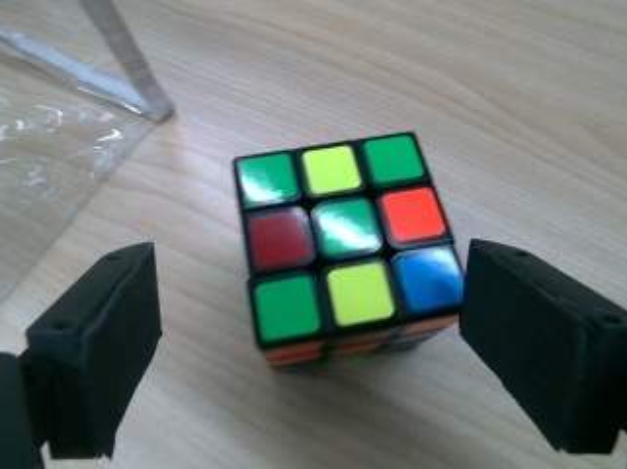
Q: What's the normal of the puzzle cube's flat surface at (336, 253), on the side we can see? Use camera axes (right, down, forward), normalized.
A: x=0.09, y=-0.38, z=-0.92
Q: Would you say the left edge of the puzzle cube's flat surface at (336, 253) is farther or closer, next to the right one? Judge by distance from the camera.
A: closer
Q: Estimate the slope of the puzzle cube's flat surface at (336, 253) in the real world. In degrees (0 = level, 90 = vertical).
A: 3°
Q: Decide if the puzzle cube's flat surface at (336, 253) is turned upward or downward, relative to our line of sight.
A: up
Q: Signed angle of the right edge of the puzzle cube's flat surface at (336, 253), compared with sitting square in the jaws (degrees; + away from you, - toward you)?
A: 0
